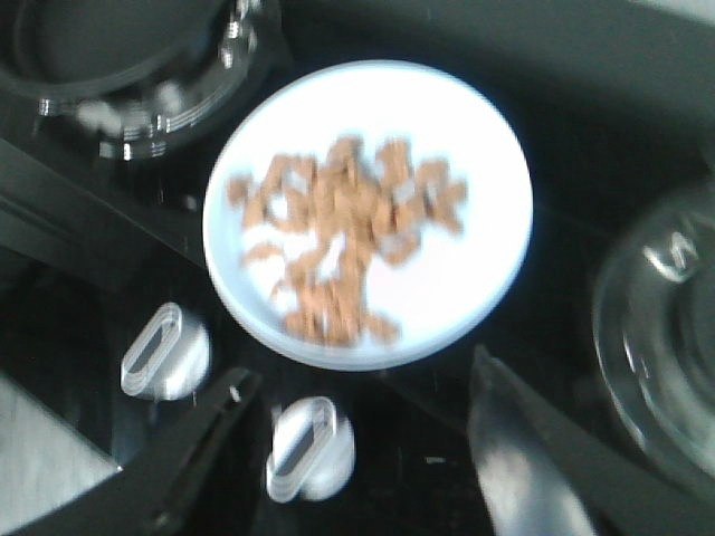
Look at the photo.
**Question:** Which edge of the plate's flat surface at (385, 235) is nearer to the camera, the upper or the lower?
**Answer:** The lower edge.

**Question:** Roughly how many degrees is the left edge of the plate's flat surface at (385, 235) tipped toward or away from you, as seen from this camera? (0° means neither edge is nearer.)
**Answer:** 9° away from me.

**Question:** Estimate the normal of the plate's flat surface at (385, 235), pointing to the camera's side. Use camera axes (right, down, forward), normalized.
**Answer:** x=-0.19, y=-0.30, z=-0.94

